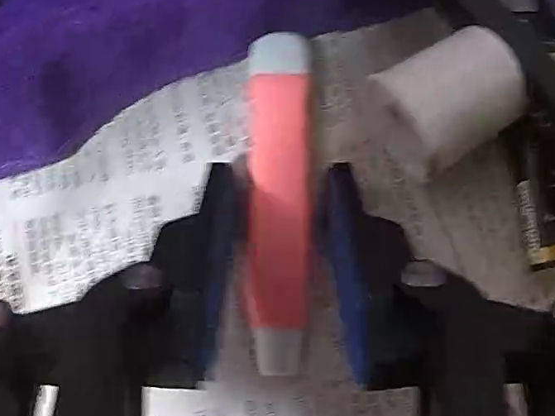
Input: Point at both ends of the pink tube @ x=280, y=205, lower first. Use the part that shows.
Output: x=281, y=376 and x=280, y=33
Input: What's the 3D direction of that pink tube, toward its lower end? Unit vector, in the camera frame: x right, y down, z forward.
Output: x=0.00, y=0.98, z=-0.20
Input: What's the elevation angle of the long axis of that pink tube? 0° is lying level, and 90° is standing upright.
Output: 0°
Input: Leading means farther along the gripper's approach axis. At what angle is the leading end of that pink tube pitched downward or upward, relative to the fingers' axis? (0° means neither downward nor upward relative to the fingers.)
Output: up by 45°
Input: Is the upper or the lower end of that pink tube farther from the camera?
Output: upper
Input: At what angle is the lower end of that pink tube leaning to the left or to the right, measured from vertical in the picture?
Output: 0°
